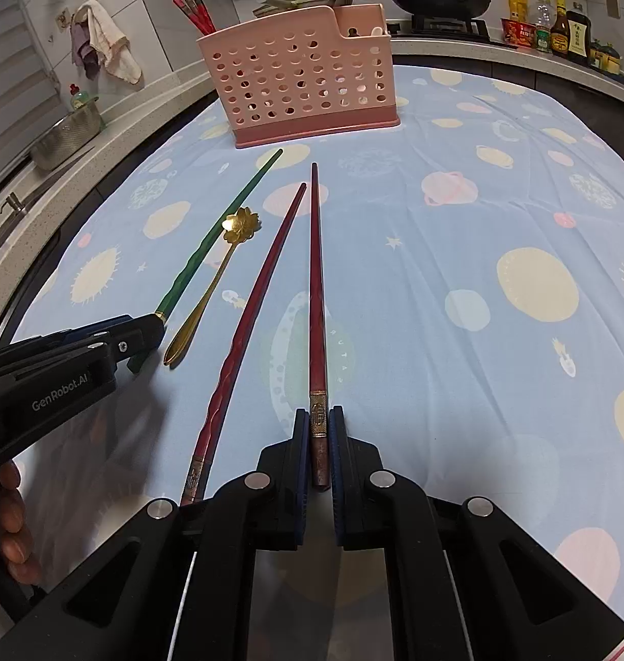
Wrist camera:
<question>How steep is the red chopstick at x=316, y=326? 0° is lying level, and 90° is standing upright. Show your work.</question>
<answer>Ends: lower x=319, y=490; upper x=314, y=162
Axis, upper to lower (right, down, forward): [0.00, 0.83, -0.56]
Up: [-0.21, -0.53, -0.82]
Result: 1°</answer>
